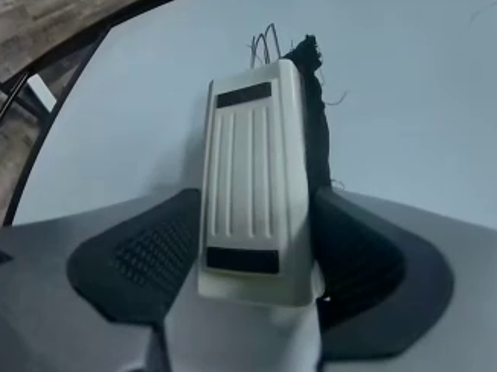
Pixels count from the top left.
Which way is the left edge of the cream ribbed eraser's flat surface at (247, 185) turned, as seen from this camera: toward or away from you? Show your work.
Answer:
Normal (right, down, forward): [-0.36, -0.11, -0.93]
Result: away
